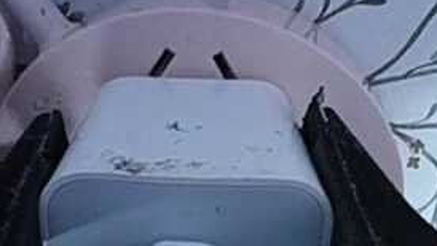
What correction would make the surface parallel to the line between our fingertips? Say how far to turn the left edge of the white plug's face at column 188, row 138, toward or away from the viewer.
Turn it away from the viewer by 4°
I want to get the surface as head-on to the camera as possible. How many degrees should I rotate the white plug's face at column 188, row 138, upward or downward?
Turn it down by 61°
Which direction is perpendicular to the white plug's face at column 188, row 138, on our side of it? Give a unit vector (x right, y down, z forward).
[0.06, -0.89, -0.45]
